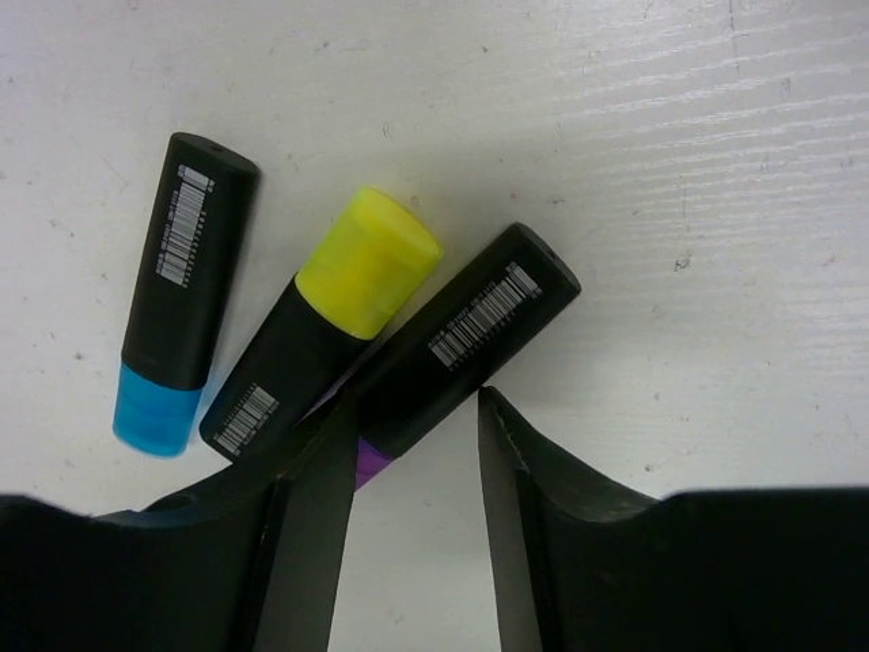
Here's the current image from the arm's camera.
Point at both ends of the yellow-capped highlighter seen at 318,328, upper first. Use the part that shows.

411,213 and 218,452

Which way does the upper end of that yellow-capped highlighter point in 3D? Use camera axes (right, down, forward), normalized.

(0.61, -0.63, -0.47)

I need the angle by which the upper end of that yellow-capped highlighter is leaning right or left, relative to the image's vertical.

39° right

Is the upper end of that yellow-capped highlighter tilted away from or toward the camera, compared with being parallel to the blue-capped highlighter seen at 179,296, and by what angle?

5° toward

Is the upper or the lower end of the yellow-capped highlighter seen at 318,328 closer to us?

upper

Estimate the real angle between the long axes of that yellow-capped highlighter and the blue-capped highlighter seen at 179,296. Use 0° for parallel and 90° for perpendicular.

16°

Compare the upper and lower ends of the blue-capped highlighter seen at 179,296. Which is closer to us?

upper

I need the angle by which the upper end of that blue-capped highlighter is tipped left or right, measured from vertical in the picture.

12° right

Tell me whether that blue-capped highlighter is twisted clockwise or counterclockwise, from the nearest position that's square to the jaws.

clockwise

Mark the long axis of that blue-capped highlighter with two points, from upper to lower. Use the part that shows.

214,141 and 145,454

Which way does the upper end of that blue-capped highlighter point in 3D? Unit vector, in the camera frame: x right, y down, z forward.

(0.40, -0.81, -0.44)

